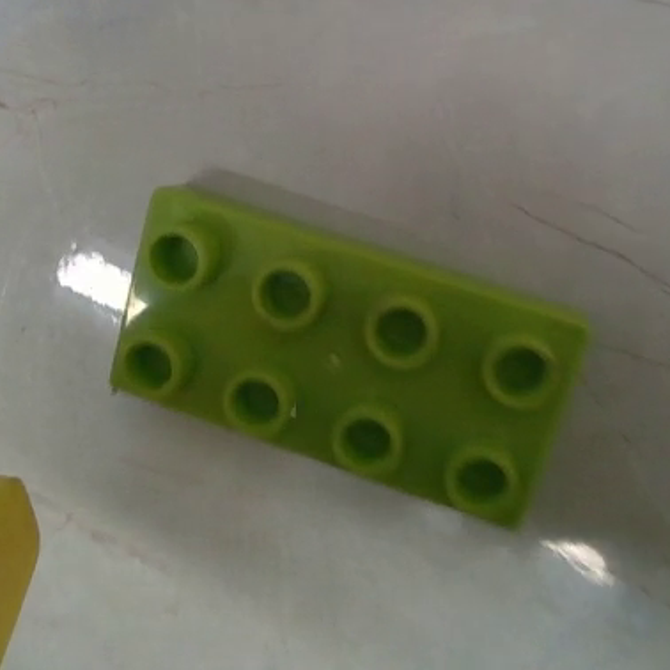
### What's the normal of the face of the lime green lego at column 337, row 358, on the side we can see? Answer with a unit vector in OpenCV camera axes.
[-0.22, 0.23, -0.95]

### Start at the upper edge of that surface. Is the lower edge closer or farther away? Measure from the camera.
Farther away

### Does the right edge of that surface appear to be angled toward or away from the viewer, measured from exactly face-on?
Toward

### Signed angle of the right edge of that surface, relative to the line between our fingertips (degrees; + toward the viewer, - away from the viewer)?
9

